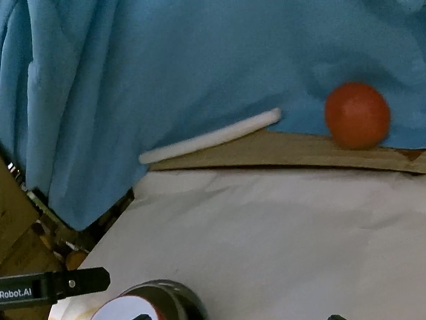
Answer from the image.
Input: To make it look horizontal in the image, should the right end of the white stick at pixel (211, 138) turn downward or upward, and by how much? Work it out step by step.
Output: Ends: right (283, 117); left (140, 164)
Result: turn it downward by 18°
